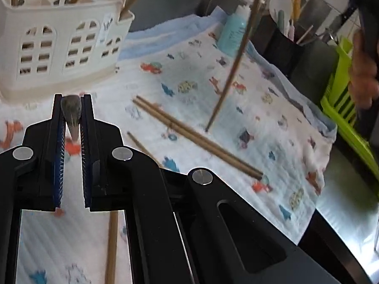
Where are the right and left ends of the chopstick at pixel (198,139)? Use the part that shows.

(262,178) and (133,97)

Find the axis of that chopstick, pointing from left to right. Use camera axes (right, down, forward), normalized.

(0.84, 0.55, 0.06)

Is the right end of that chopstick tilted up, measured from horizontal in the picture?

No

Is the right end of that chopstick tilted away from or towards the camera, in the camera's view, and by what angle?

Away from the camera by 5 deg

